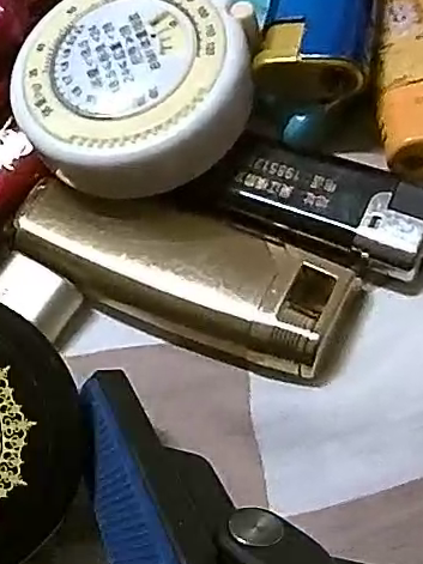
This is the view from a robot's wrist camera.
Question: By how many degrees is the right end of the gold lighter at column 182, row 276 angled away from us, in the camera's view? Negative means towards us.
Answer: -25

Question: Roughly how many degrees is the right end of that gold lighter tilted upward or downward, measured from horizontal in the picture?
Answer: Down by 20°

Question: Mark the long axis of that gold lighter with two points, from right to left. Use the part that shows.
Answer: column 346, row 338 and column 17, row 215

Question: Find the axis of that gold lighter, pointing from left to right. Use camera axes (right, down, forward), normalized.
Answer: (0.88, 0.32, -0.36)

